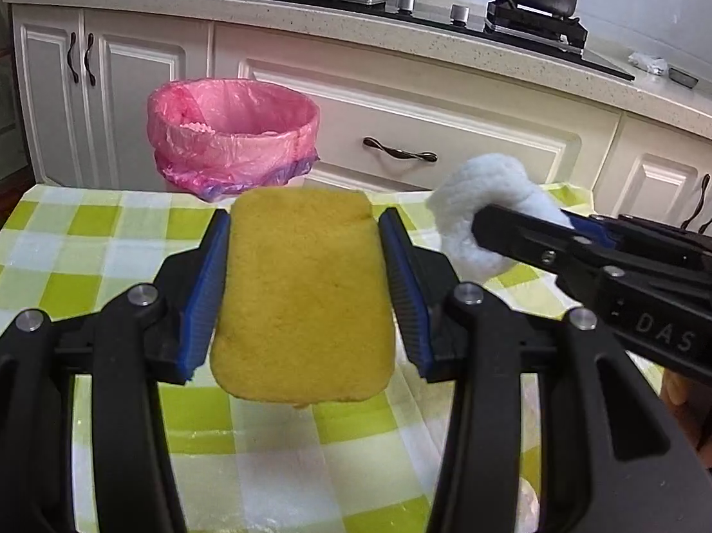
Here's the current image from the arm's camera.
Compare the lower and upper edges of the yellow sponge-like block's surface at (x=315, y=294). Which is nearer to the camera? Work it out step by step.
Normal (right, down, forward): x=0.12, y=-0.34, z=-0.93
Result: lower
